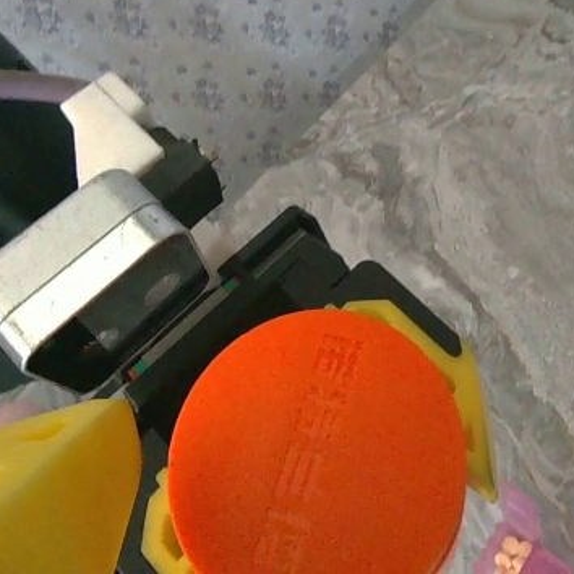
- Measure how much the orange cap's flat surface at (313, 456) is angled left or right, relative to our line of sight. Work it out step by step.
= Normal (right, down, forward): (-0.14, -0.35, -0.93)
Result: 6 degrees left
